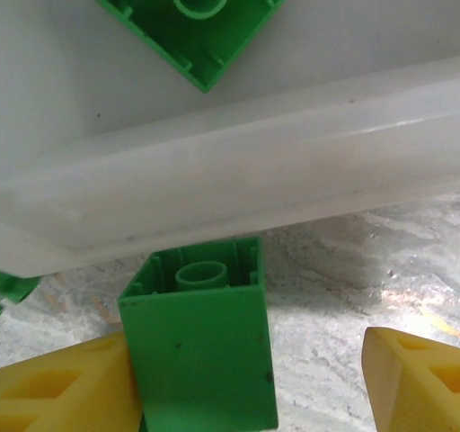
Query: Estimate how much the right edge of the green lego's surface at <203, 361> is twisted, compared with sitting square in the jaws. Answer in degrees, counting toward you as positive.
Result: 1
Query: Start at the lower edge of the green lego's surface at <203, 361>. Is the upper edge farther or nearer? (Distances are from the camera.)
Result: Nearer.
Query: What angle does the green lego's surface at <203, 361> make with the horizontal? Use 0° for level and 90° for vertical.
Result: 3°.
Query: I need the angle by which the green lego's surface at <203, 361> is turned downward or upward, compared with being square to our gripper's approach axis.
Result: 13° up.
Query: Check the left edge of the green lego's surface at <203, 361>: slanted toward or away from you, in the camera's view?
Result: Away.
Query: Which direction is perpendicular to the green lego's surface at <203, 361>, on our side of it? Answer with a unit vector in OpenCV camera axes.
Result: [-0.08, 0.22, -0.97]
